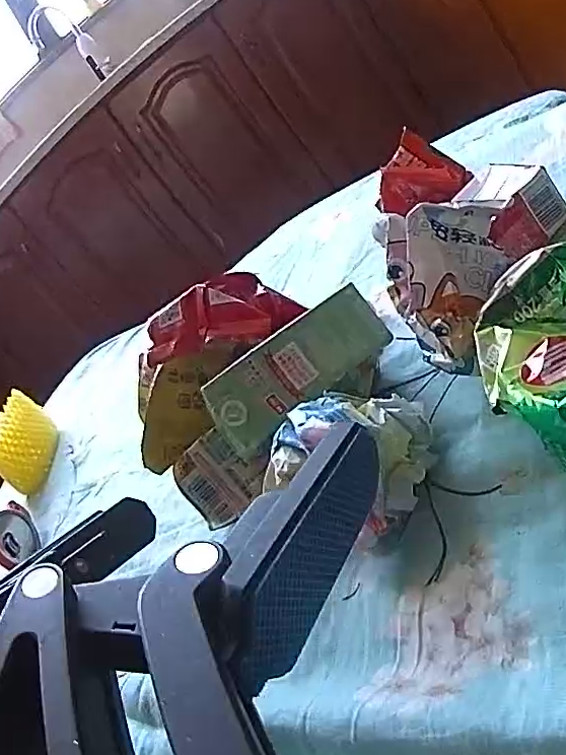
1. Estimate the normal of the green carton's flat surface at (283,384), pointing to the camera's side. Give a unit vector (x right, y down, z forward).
(0.05, -0.27, -0.96)
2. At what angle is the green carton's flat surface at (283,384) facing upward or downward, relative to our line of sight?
Upward by 15 degrees.
